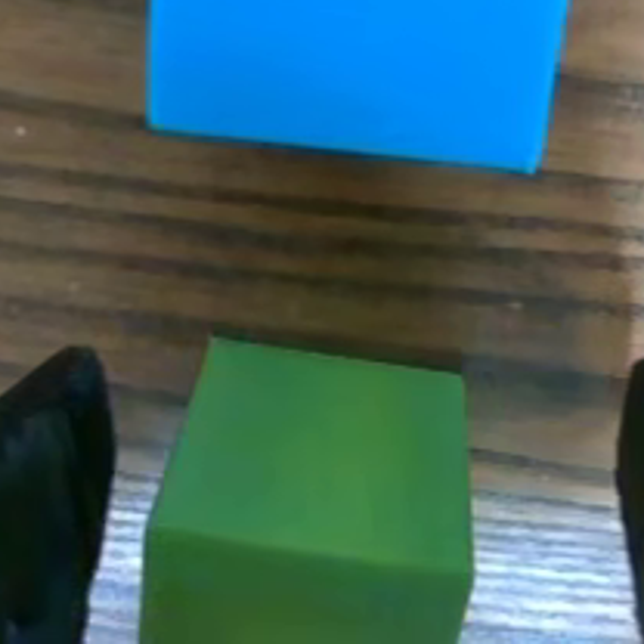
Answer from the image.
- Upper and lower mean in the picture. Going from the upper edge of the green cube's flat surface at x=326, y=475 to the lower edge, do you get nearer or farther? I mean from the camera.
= Nearer.
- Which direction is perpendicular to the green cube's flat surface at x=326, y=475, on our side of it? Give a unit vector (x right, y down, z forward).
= x=0.13, y=-0.84, z=-0.53
